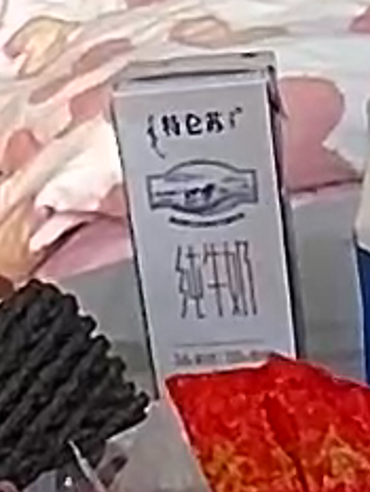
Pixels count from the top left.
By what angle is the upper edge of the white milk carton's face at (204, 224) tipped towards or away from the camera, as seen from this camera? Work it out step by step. Normal (right, down, forward): (-0.12, 0.38, -0.92)
Result: towards by 22 degrees
